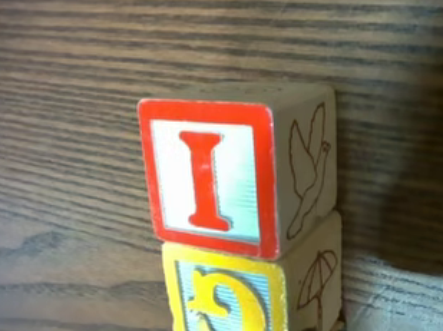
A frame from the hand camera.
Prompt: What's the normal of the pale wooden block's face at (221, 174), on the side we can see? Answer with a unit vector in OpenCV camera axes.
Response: x=-0.55, y=0.25, z=-0.80

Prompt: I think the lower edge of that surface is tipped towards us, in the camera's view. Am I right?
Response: nope

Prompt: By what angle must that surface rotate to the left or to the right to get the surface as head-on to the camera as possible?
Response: turn it right by 35°

